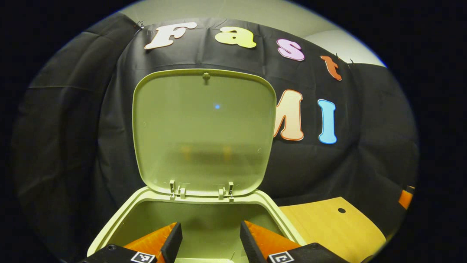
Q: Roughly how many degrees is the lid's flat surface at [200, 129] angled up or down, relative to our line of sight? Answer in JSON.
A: {"direction": "down", "degrees": 8}
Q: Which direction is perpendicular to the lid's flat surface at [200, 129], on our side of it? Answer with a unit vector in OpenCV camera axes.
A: [0.22, 0.15, -0.96]
